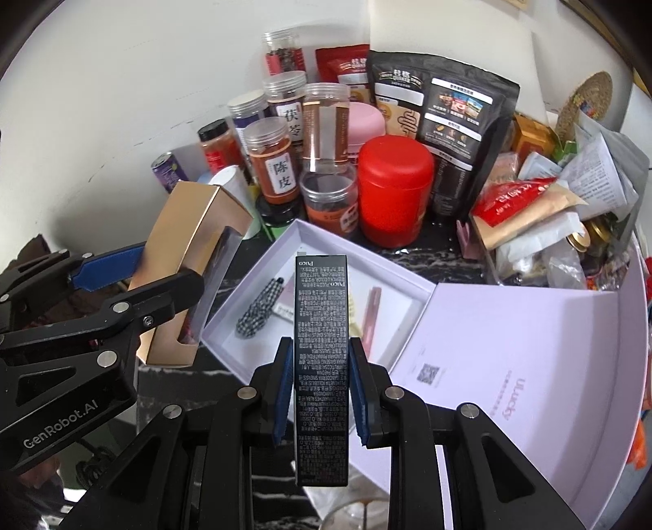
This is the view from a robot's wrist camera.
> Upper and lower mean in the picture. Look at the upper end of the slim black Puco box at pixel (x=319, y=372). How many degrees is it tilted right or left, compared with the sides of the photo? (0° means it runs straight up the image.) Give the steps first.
Ends: upper (x=318, y=255); lower (x=320, y=487)
Result: 1 deg left
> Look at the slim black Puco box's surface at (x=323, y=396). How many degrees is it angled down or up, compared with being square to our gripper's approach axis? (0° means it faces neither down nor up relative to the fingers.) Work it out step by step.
Normal (right, down, forward): x=-0.02, y=-0.38, z=-0.92
Fingers: x=-0.02, y=-0.20, z=0.98
Result: 34 deg up
